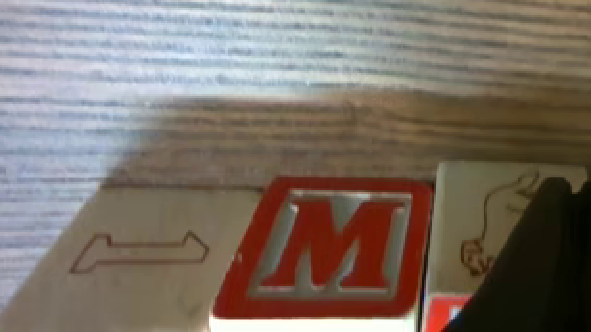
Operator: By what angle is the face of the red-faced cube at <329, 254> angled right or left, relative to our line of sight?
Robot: left by 6 degrees
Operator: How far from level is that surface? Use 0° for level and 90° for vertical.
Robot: 89 degrees
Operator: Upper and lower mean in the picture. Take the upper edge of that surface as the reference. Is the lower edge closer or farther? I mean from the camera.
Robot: closer
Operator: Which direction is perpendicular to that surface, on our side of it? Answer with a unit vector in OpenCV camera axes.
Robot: x=-0.08, y=-0.76, z=-0.64
